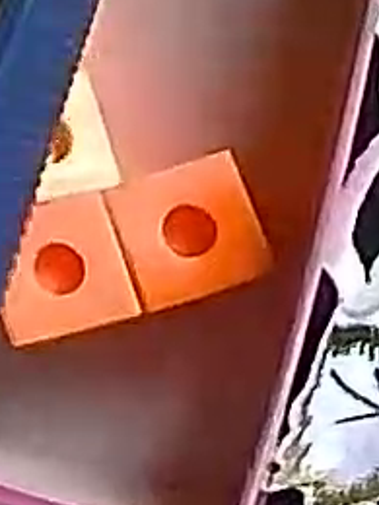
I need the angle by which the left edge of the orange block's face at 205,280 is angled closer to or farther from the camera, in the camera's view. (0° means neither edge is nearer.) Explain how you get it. Normal (right, down, forward): x=-0.10, y=-0.04, z=-0.99
Result: 5° farther
